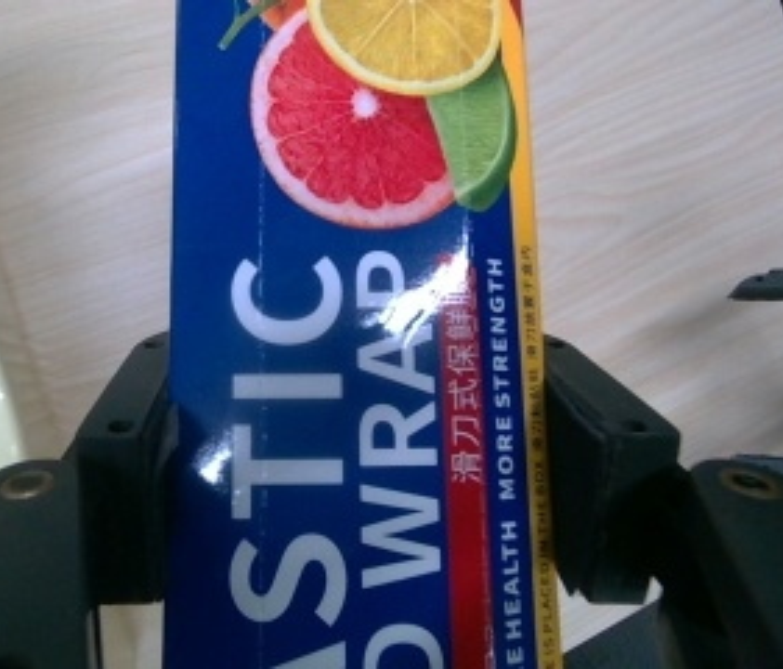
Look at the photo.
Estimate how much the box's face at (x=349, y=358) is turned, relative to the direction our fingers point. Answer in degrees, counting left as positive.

-2

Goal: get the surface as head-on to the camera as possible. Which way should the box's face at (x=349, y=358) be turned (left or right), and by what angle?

Turn it left by 8 degrees

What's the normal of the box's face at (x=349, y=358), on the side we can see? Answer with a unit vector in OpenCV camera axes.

[0.20, -0.13, -0.97]

